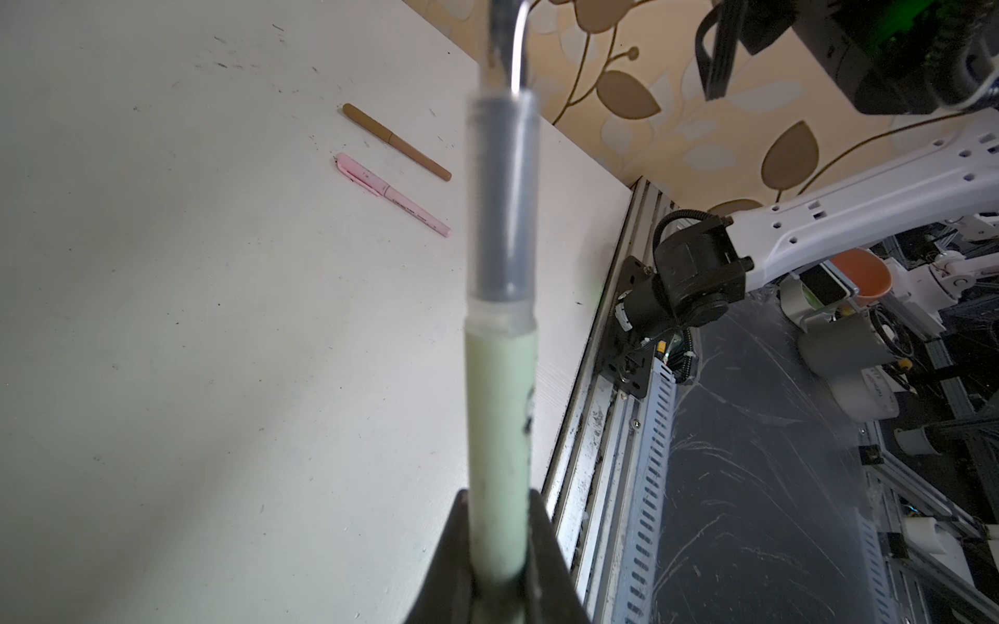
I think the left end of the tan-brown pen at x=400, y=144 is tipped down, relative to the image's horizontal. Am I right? nope
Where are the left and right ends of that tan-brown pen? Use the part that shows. x=343, y=106 and x=450, y=178
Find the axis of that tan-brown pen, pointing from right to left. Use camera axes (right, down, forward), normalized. x=-0.85, y=-0.48, z=-0.21
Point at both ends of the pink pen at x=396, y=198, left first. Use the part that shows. x=334, y=158 and x=450, y=233
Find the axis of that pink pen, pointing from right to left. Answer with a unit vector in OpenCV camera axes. x=-0.85, y=-0.49, z=-0.22
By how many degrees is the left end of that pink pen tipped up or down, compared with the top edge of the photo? 33 degrees up
